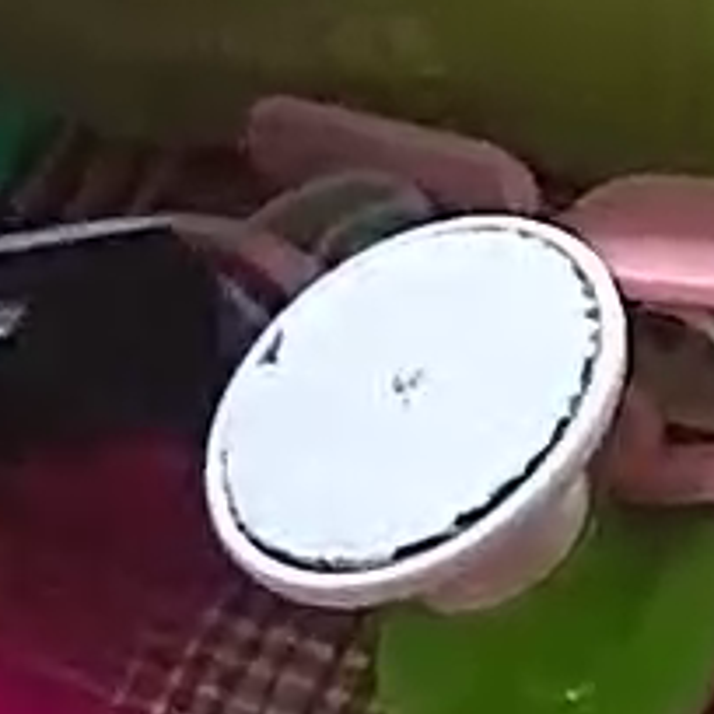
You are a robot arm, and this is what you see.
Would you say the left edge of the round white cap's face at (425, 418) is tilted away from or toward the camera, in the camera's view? Away.
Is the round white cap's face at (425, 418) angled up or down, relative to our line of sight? Up.
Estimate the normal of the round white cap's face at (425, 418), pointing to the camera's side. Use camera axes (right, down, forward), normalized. [-0.46, -0.63, -0.63]
